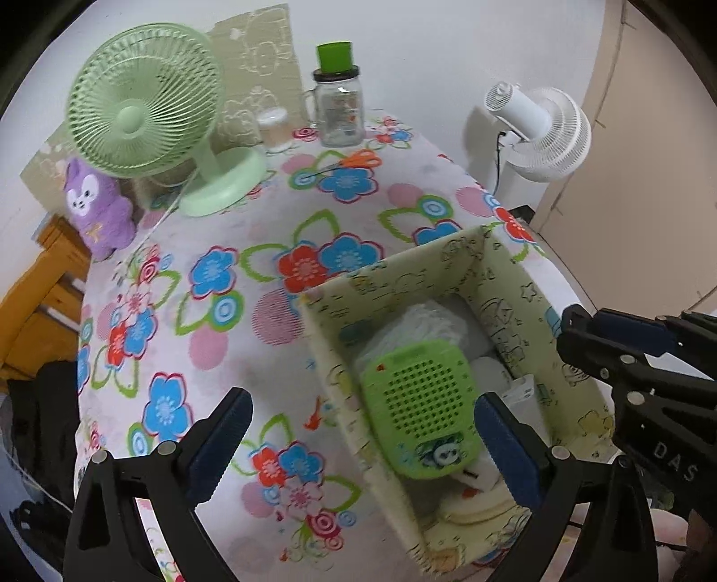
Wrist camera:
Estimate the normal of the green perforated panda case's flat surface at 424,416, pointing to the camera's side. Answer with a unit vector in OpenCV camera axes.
(-0.11, -0.38, -0.92)
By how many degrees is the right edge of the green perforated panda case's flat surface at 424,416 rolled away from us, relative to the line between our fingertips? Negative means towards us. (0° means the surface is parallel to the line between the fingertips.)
-7
